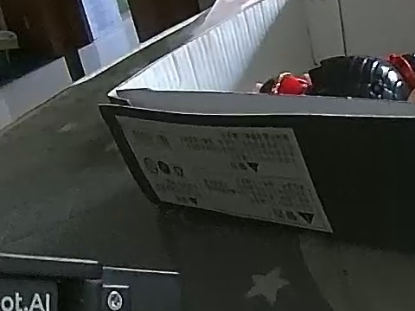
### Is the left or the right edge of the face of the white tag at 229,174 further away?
the left edge

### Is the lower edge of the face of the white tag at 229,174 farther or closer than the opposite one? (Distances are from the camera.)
farther

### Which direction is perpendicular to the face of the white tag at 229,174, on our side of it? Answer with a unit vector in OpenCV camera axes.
x=-0.58, y=0.63, z=-0.51

